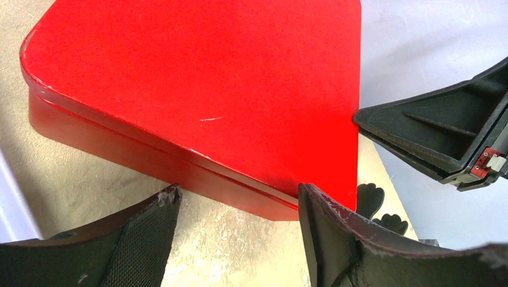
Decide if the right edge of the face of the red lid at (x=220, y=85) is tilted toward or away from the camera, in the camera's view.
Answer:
Away
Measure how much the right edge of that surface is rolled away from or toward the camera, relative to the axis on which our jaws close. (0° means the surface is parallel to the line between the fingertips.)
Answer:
36° away
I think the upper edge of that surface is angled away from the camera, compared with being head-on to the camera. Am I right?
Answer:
Yes
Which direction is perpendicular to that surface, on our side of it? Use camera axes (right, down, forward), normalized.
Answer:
(0.58, -0.25, -0.77)
